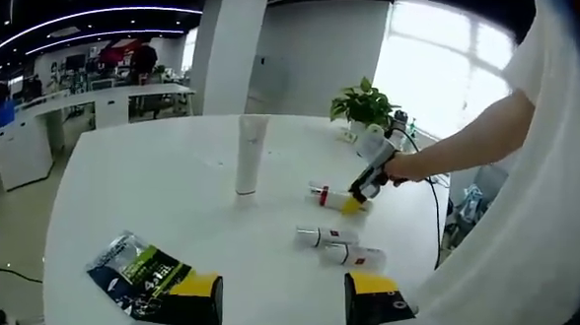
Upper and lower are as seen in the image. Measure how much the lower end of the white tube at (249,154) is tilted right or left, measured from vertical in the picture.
6 degrees left
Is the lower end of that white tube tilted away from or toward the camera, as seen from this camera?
away
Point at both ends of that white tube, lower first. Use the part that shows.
(245,195) and (254,114)
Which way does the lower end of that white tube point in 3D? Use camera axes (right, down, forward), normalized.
[-0.17, 0.92, 0.36]
